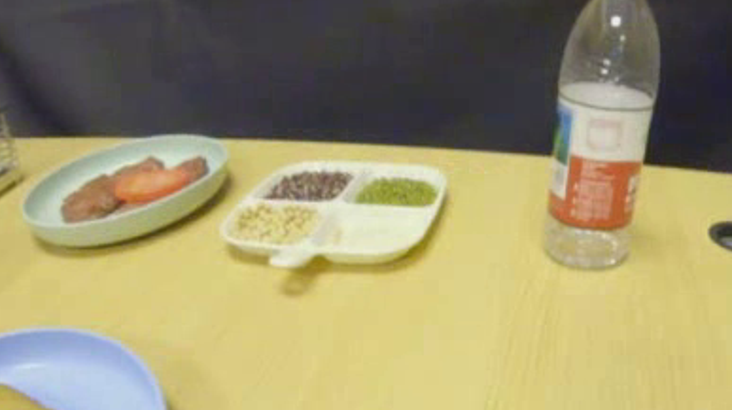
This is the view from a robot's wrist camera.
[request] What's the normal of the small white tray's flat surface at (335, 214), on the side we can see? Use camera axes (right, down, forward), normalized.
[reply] x=-0.06, y=-0.90, z=-0.43
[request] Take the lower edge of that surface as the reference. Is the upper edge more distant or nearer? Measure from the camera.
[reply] more distant
